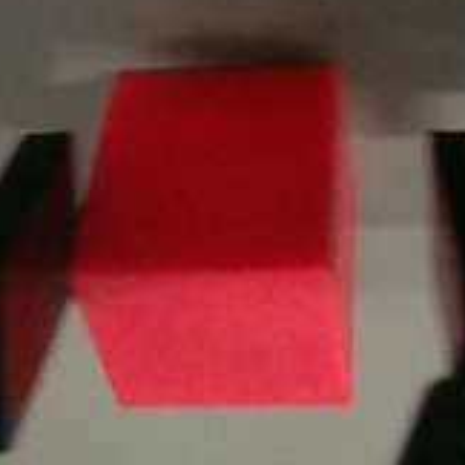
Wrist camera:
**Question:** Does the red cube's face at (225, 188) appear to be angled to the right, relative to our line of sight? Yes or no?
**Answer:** No

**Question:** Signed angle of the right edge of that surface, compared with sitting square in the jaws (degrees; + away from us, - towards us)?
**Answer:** -4

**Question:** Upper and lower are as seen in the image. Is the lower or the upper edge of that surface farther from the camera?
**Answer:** The upper edge

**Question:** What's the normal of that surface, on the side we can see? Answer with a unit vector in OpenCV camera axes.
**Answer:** [-0.14, -0.58, -0.80]

